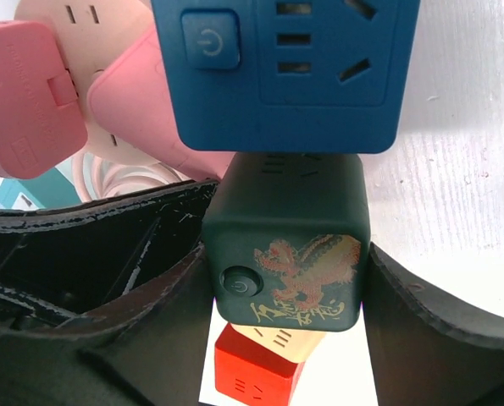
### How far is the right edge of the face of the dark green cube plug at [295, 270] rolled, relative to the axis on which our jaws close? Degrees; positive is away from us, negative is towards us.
-5

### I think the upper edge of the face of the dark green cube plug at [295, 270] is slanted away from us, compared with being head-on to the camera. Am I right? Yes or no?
No.

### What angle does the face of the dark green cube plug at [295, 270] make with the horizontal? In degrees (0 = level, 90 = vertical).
16 degrees.

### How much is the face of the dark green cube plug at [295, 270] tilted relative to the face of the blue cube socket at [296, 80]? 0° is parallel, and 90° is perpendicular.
4 degrees.

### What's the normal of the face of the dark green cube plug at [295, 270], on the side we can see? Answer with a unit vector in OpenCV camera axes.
[-0.19, 0.49, -0.85]

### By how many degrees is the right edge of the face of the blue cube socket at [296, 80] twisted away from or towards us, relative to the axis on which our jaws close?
Towards by 3 degrees.

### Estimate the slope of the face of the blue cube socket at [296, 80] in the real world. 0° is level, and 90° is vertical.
17 degrees.

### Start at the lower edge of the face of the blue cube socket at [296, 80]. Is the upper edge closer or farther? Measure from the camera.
Closer.

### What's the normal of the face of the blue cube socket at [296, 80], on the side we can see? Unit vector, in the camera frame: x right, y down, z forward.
[-0.15, 0.54, -0.83]

